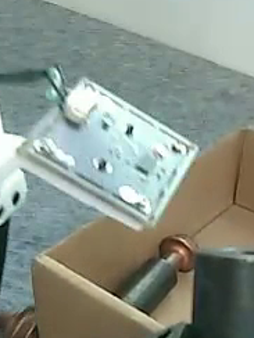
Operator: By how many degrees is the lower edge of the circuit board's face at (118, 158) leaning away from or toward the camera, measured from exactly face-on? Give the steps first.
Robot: Normal (right, down, forward): x=0.30, y=-0.63, z=-0.72
Result: 42 degrees toward
